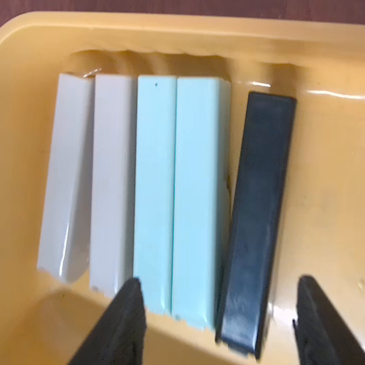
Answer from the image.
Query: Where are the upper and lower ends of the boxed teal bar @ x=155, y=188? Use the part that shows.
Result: x=157, y=75 and x=152, y=316
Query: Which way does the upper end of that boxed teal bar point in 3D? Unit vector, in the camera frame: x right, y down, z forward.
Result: (0.01, -0.98, -0.20)
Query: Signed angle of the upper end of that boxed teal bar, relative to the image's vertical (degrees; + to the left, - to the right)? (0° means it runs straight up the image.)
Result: -1
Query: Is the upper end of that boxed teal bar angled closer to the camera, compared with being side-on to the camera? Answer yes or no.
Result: Yes
